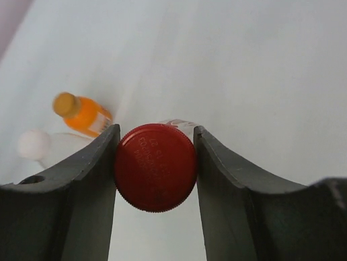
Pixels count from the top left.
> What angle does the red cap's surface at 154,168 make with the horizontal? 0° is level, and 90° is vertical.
21°
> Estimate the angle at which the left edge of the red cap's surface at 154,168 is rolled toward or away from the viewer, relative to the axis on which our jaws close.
away by 1°
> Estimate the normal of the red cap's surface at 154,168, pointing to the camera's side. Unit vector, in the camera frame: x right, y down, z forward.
(0.02, -0.03, -1.00)
